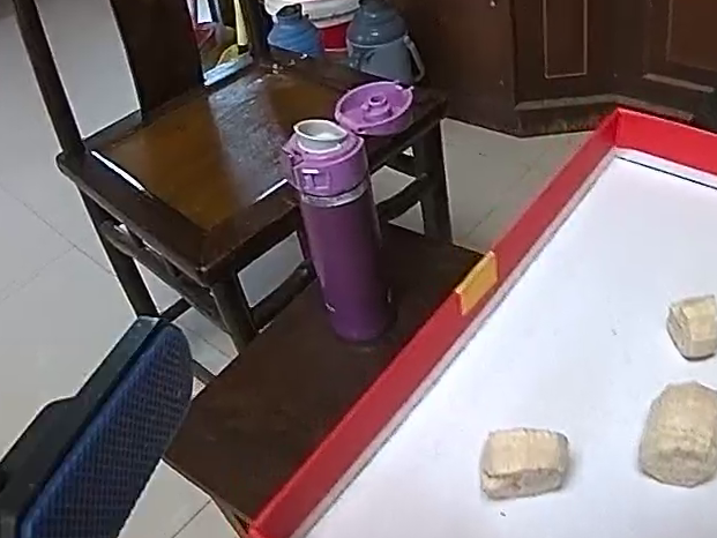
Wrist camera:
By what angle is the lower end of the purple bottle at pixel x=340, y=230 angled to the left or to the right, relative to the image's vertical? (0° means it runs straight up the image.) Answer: 12° to the right
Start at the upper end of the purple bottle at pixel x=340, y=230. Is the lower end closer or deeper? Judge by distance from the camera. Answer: deeper
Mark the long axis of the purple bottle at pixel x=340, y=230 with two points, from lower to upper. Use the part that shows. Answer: x=366, y=341 and x=317, y=118
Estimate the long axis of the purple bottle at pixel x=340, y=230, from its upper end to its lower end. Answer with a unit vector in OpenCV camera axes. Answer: [0.15, 0.74, 0.66]
